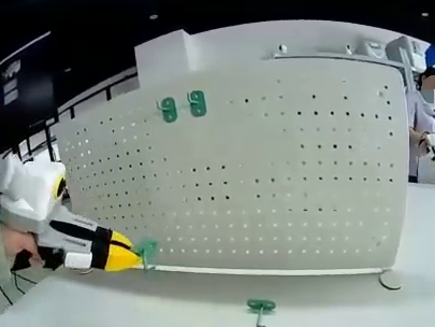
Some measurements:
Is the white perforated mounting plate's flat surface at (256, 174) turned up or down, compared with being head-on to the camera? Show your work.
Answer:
Normal (right, down, forward): (-0.25, 0.15, -0.96)
Result: Down.
